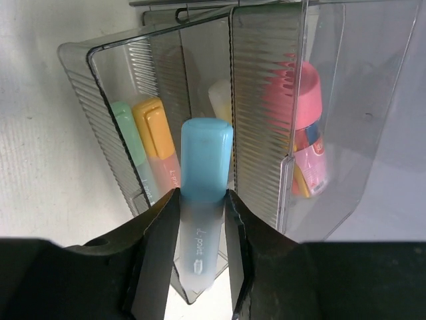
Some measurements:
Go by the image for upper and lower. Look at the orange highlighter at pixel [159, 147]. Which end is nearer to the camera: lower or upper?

upper

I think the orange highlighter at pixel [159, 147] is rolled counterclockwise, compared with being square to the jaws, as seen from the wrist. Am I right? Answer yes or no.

yes

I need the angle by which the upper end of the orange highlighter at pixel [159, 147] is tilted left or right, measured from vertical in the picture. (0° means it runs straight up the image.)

18 deg left

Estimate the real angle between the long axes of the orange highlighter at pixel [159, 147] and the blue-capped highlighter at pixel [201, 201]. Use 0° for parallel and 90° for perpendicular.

19 deg

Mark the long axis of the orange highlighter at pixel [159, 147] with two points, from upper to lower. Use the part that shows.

[143, 100] and [174, 192]

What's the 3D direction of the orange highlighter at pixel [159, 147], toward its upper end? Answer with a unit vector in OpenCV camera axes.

x=-0.14, y=-0.78, z=-0.61

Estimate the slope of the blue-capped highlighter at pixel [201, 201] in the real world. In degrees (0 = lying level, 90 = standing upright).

1 deg

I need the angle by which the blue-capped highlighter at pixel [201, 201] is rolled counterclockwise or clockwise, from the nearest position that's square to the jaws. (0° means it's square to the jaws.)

4 deg clockwise

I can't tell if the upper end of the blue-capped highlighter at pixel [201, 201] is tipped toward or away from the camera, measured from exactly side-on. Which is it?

toward

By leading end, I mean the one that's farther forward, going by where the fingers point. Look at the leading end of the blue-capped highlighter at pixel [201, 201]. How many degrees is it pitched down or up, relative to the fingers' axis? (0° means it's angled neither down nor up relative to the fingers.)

63 deg up

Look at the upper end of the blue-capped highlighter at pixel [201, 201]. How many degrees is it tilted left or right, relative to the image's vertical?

3 deg right

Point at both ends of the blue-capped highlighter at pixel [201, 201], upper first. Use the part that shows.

[205, 117] and [196, 291]

